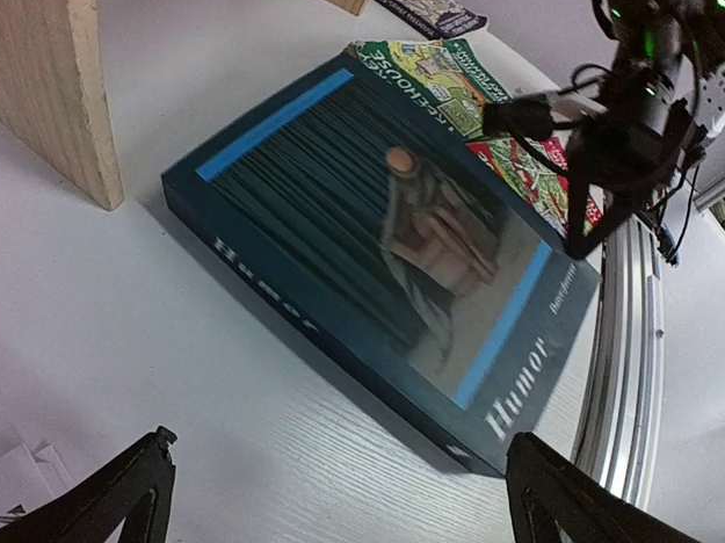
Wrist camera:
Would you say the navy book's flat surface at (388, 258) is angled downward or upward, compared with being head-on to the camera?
Up
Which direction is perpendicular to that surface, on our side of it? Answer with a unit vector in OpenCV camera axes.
(0.33, -0.38, -0.87)
